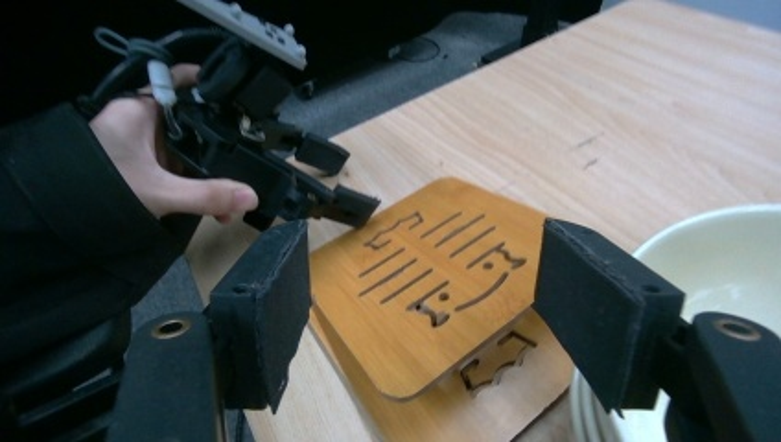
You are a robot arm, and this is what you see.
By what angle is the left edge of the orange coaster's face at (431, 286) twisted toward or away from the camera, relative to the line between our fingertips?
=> 17° away
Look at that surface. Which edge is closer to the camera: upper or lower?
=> Lower
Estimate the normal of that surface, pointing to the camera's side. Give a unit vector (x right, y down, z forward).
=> (-0.29, -0.80, -0.53)
